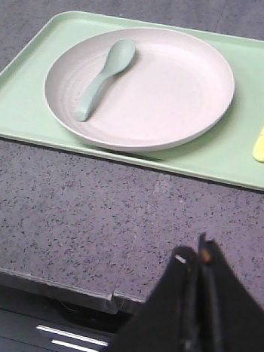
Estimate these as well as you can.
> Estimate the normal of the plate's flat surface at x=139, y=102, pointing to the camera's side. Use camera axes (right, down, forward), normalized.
[-0.08, -0.61, -0.79]
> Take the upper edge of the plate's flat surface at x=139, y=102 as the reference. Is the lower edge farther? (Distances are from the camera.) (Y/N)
N
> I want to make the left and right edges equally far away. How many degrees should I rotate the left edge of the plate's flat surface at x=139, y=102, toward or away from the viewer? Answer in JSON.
{"turn": "toward", "degrees": 5}
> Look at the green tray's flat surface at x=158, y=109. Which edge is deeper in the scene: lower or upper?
Upper.
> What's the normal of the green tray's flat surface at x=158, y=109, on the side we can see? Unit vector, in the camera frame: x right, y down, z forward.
[-0.09, -0.61, -0.78]
